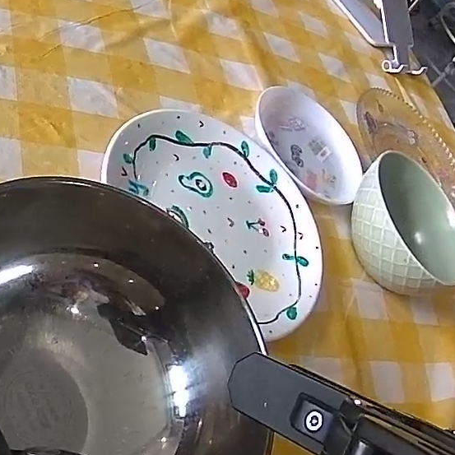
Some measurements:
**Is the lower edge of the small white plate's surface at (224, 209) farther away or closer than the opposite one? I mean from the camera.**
closer

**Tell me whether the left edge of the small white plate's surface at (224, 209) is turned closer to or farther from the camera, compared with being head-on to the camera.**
closer to the camera

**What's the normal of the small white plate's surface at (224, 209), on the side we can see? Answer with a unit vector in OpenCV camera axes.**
(0.55, -0.48, -0.68)

